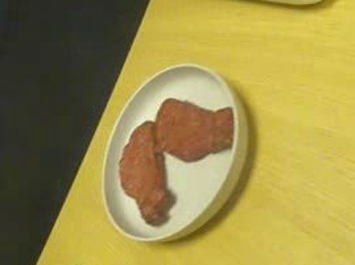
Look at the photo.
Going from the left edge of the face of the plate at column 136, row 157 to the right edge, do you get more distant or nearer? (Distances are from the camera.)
nearer
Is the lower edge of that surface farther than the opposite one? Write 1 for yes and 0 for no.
0
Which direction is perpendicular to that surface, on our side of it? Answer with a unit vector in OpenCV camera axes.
x=-0.67, y=-0.31, z=-0.68
